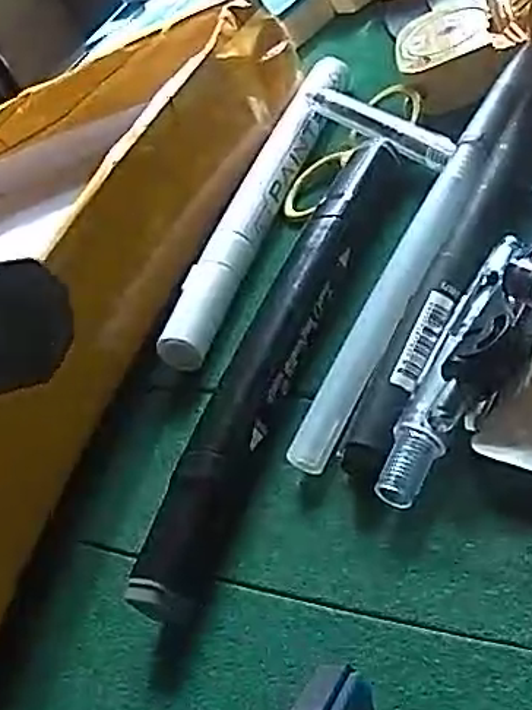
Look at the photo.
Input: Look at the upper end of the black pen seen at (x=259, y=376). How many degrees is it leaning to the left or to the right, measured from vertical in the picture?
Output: 26 deg right
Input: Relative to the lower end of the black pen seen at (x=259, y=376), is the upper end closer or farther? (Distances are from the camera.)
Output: farther
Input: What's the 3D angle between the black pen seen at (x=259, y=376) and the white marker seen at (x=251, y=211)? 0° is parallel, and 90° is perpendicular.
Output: 6 deg
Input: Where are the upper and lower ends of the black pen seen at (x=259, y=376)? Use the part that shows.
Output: (x=385, y=144) and (x=152, y=616)
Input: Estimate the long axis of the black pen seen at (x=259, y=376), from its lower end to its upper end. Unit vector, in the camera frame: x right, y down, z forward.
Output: x=0.39, y=-0.77, z=0.50
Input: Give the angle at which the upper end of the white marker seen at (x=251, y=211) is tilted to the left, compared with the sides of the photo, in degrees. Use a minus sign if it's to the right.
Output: -28
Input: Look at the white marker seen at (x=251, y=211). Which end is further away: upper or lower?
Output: upper
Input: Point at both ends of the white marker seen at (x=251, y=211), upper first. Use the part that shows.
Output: (x=336, y=58) and (x=174, y=368)
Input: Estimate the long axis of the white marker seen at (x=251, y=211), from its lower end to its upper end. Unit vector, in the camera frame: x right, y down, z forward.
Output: x=0.30, y=-0.76, z=0.57
